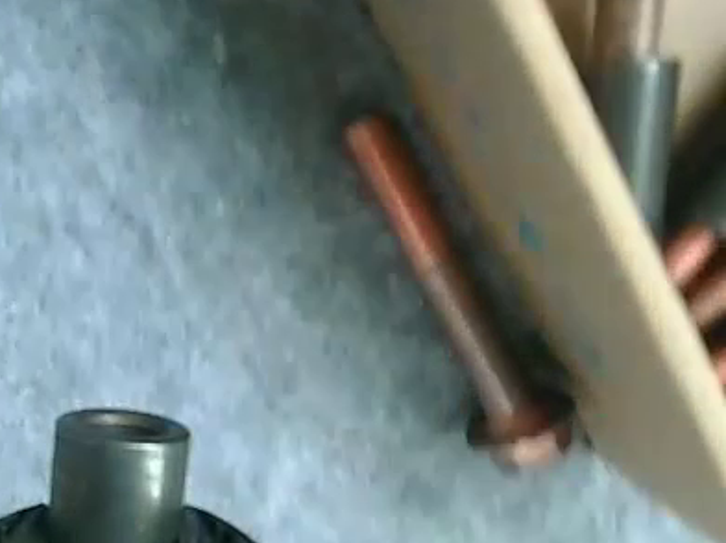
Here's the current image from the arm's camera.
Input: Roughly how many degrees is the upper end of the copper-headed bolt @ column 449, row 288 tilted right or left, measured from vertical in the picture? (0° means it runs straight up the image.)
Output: 27° left
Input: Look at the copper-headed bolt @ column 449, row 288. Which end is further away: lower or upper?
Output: the lower end
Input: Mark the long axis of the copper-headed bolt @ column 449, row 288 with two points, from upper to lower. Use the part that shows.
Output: column 363, row 116 and column 539, row 465
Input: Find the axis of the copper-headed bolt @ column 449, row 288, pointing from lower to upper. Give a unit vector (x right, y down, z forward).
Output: [-0.45, -0.85, -0.27]
